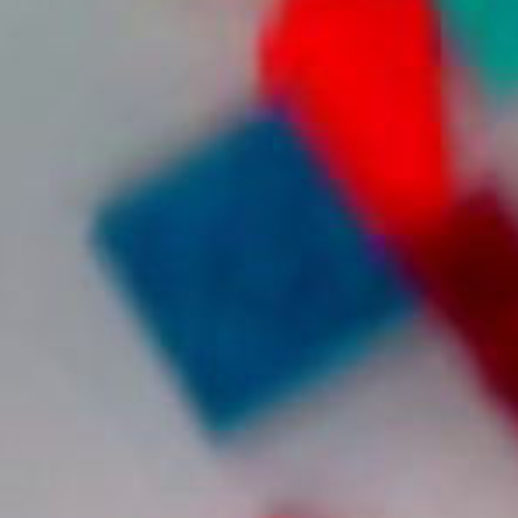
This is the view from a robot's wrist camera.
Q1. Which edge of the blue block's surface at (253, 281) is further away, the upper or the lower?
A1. upper

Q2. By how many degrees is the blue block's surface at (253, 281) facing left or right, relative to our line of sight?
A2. left by 3°

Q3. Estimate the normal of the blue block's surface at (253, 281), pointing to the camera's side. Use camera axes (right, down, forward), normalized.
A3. x=-0.05, y=-0.17, z=-0.98

